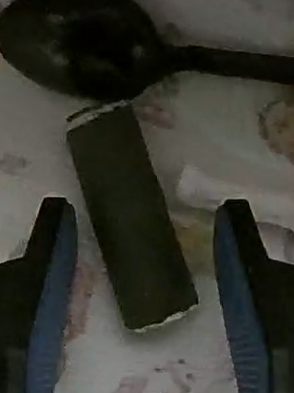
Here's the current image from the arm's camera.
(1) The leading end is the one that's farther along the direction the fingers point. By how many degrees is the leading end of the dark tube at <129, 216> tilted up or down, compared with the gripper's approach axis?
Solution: 54 deg up
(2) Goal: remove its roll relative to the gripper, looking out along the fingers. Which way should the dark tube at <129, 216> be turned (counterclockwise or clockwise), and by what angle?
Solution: Turn it 22 deg clockwise
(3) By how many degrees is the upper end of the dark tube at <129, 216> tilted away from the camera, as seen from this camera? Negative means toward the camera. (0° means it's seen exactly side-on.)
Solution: 6
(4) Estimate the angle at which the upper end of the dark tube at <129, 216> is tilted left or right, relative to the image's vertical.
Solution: 18 deg left
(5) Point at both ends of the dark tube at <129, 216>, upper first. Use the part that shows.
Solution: <94, 107> and <164, 325>
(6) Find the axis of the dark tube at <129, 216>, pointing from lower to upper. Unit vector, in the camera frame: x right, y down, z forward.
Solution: x=-0.31, y=-0.94, z=0.12
